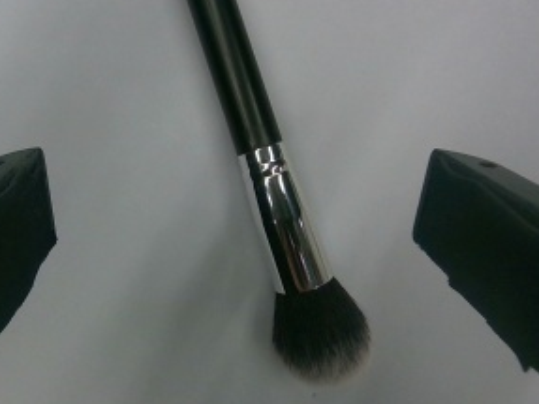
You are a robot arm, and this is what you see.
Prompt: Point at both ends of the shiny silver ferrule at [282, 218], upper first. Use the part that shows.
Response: [259, 148] and [306, 291]

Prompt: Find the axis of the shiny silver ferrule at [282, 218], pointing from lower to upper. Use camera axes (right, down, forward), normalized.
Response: (-0.31, -0.95, -0.08)

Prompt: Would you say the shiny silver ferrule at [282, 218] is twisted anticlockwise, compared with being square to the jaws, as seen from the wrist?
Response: Yes.

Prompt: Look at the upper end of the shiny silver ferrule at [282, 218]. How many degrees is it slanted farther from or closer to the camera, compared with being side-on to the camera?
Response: Closer by 7 degrees.

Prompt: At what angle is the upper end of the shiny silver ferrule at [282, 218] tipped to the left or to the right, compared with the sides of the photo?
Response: Left by 18 degrees.

